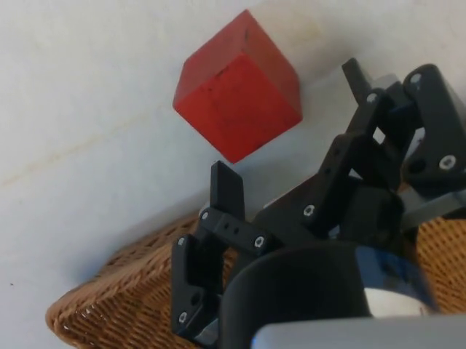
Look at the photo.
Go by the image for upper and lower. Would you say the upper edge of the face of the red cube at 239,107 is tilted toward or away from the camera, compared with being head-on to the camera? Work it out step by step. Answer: Normal (right, down, forward): x=-0.08, y=0.70, z=-0.71
Result: Toward the camera.
